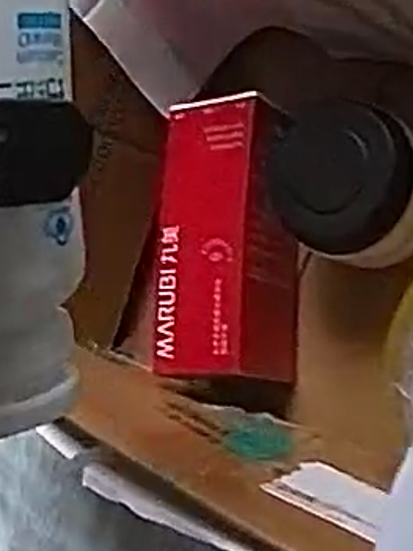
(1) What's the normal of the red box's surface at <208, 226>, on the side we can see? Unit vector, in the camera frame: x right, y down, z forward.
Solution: x=-0.55, y=-0.16, z=-0.82
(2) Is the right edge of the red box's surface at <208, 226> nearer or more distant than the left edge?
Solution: nearer
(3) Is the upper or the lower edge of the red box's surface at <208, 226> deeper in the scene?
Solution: upper
